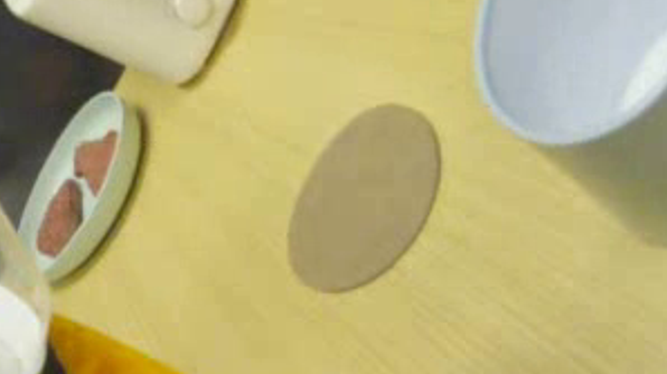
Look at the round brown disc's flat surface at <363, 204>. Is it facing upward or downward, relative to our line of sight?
Upward.

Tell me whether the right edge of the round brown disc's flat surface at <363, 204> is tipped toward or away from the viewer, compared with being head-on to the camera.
Toward the viewer.

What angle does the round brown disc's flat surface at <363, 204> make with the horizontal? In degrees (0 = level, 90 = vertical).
2 degrees.

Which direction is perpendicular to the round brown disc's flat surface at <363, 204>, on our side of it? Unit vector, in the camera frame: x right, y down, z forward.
[-0.72, -0.40, -0.57]

